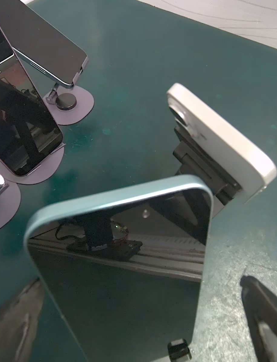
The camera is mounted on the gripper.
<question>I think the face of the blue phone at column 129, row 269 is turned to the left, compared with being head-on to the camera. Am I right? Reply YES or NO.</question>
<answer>NO</answer>
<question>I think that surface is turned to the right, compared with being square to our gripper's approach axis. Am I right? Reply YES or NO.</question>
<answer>YES</answer>
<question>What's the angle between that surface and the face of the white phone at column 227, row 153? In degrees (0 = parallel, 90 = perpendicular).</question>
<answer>85°</answer>
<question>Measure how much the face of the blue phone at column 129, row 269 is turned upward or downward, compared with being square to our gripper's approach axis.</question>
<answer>6° downward</answer>
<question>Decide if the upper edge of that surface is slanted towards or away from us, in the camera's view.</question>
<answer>towards us</answer>
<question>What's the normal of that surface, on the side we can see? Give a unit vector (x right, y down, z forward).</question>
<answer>(0.25, 0.54, -0.80)</answer>
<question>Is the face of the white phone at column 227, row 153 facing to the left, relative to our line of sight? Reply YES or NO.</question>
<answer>YES</answer>
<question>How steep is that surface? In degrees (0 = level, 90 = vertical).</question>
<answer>61°</answer>
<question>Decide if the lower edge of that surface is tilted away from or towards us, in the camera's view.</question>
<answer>away from us</answer>
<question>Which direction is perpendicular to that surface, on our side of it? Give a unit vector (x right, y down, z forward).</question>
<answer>(-0.70, 0.70, 0.14)</answer>
